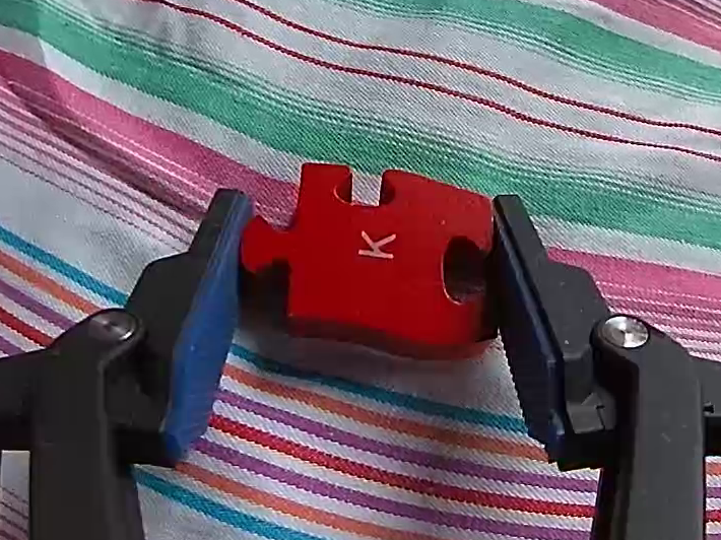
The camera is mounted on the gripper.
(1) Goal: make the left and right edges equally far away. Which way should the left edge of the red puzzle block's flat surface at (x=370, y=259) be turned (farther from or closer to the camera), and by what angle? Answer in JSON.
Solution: {"turn": "farther", "degrees": 5}
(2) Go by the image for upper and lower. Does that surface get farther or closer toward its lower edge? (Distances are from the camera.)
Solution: closer
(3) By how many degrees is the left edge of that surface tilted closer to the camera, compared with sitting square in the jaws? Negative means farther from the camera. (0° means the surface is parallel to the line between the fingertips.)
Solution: 4
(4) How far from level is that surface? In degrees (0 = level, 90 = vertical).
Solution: 5 degrees
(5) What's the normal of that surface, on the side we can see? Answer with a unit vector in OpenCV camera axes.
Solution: x=0.07, y=-0.37, z=-0.93
